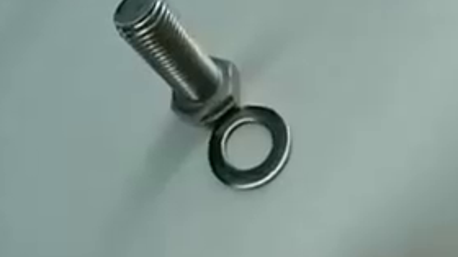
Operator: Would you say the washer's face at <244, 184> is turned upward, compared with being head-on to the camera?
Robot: yes
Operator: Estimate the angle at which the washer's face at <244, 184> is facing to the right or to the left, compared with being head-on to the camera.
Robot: to the left by 19 deg
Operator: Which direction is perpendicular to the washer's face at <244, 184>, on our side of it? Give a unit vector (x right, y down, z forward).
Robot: [-0.35, -0.38, -0.86]
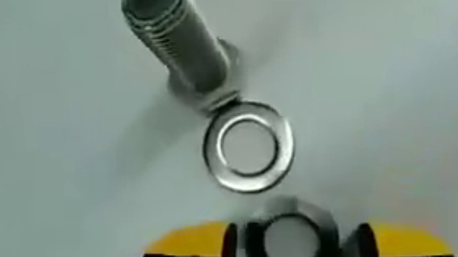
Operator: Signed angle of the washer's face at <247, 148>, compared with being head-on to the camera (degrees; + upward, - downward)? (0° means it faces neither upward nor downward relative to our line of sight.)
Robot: 8
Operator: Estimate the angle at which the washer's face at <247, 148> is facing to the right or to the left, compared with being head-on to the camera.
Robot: to the left by 8 deg
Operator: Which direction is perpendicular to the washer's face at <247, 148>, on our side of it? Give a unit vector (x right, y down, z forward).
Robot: [-0.19, -0.19, -0.96]
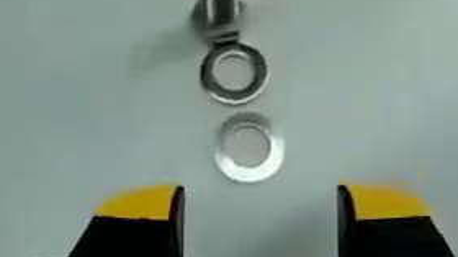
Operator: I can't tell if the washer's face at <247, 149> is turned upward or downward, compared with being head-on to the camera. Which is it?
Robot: upward
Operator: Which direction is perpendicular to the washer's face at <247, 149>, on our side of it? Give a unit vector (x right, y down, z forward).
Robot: [0.00, -0.27, -0.96]
